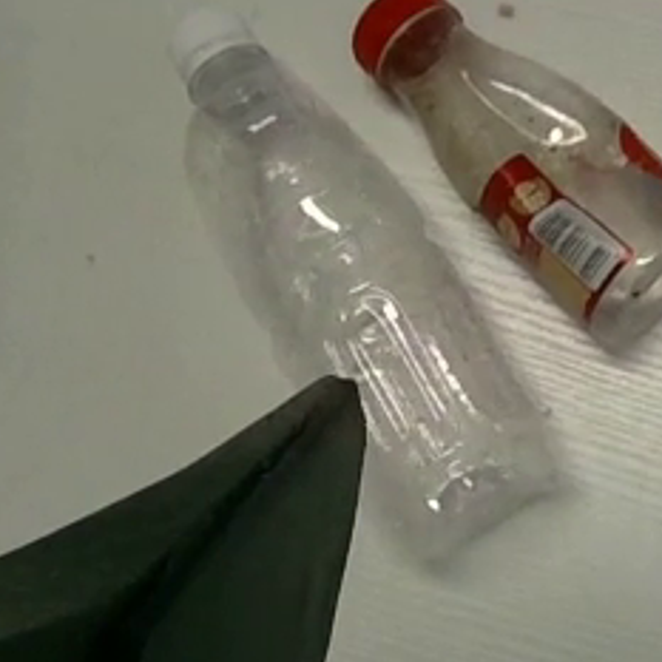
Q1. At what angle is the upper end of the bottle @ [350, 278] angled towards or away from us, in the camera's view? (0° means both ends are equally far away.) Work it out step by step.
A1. Ends: upper [174, 25]; lower [517, 516]
Axis, lower to upper (right, down, forward): [-0.53, -0.79, 0.32]
Result: 22° away from us

